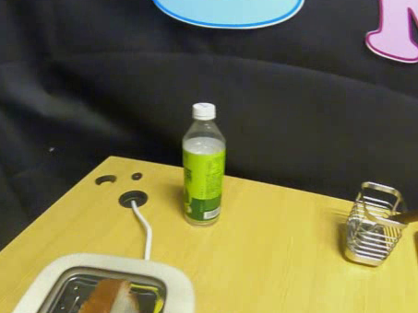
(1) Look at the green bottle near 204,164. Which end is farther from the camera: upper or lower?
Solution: the lower end
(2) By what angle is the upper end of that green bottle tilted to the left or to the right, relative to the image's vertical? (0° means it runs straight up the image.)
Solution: 0°
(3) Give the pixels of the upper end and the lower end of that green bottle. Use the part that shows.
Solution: 203,103 and 202,225
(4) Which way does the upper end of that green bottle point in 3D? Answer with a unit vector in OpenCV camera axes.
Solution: (0.01, -0.95, -0.30)
